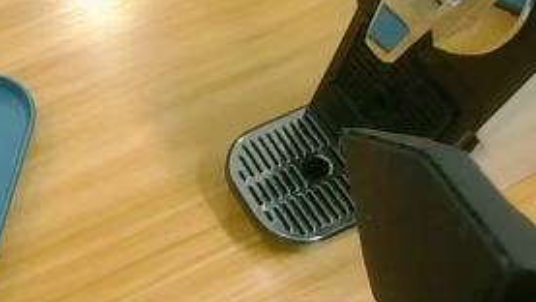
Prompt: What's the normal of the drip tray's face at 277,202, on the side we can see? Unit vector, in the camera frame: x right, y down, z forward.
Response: (0.24, -0.50, -0.83)

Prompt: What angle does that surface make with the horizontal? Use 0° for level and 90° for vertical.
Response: 1 degree

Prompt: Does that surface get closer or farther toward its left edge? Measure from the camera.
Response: closer

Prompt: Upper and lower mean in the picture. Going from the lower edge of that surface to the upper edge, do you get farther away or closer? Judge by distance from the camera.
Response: farther away

